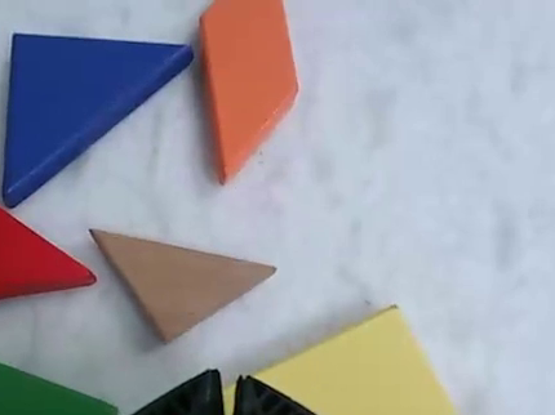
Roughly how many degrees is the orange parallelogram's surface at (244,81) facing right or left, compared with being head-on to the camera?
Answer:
7 degrees right
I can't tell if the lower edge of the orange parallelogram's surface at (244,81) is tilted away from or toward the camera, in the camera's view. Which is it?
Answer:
toward
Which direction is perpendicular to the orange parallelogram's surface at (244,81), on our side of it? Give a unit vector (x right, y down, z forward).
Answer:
[0.15, -0.38, -0.91]
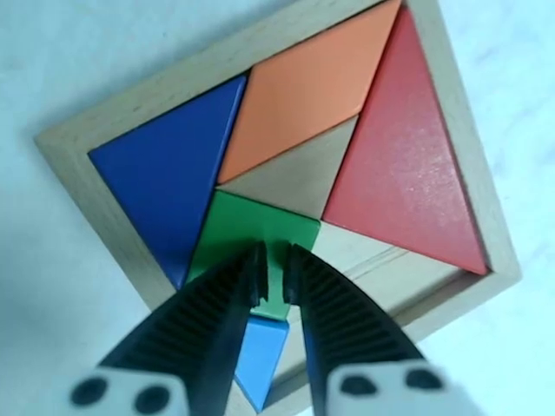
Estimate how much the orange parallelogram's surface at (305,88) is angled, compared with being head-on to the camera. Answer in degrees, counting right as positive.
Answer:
15
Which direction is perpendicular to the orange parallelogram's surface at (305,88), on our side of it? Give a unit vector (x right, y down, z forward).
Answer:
[0.20, 0.21, -0.96]
